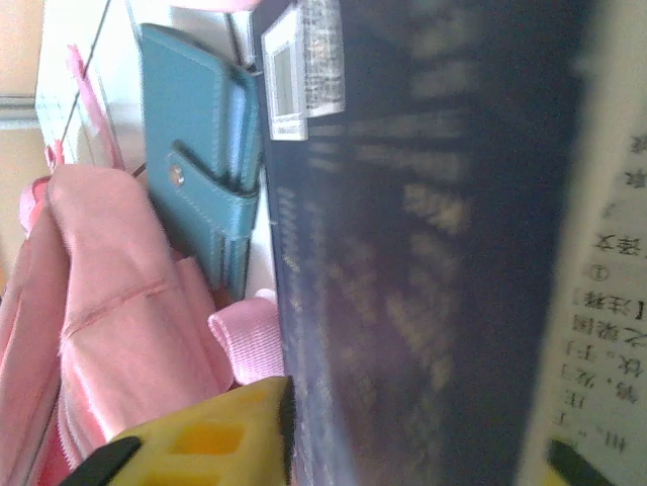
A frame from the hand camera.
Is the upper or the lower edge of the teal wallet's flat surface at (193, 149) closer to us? The upper edge
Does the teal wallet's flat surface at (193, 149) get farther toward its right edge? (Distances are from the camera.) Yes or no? No
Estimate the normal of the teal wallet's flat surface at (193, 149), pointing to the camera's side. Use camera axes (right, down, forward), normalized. [-0.70, 0.23, -0.68]
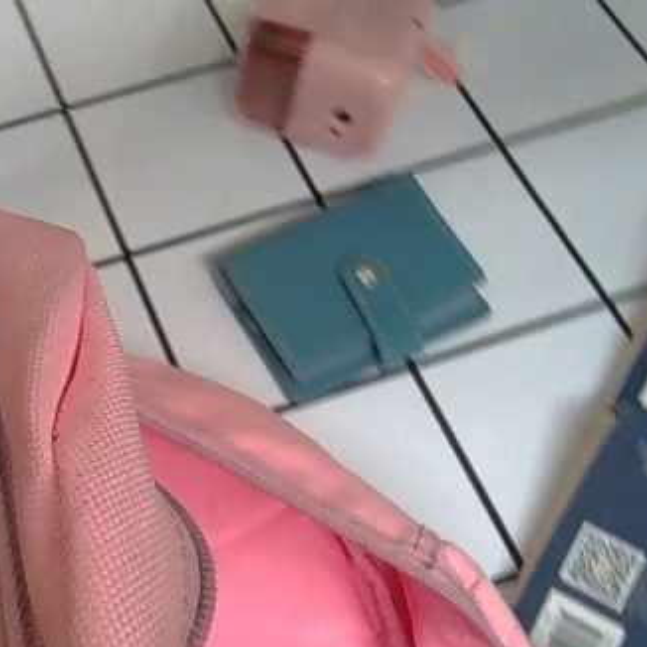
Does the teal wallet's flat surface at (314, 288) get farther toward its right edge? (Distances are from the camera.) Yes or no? Yes
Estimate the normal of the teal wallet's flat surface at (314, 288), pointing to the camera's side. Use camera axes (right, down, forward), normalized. [0.23, -0.49, -0.84]
